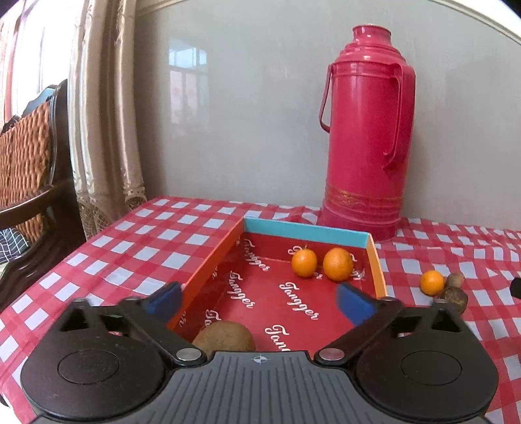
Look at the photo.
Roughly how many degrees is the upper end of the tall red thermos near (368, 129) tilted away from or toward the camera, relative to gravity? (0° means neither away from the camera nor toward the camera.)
0 degrees.

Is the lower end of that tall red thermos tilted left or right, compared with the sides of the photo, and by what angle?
Left by 1 degree.

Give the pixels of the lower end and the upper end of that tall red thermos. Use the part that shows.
(359, 237) and (363, 23)

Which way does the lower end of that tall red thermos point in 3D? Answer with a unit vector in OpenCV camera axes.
(0.04, 0.93, 0.37)

